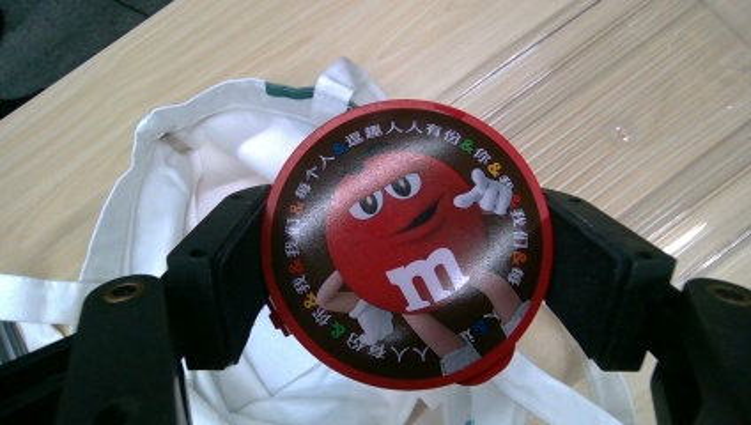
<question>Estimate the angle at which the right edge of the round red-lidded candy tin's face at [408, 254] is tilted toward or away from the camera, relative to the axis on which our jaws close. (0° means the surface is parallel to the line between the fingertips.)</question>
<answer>1 degree toward.</answer>
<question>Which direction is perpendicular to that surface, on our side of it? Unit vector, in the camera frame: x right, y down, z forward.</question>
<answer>[-0.02, -0.09, -1.00]</answer>
